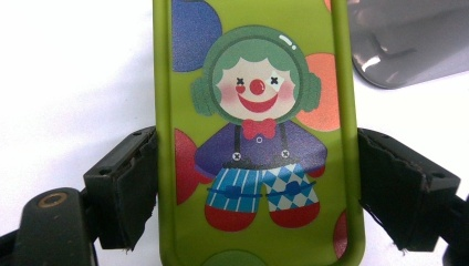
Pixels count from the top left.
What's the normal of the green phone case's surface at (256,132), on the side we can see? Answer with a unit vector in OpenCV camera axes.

x=0.06, y=-0.07, z=-1.00

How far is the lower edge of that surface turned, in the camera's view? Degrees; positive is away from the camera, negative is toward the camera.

-4

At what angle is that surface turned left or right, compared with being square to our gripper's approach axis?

4° right

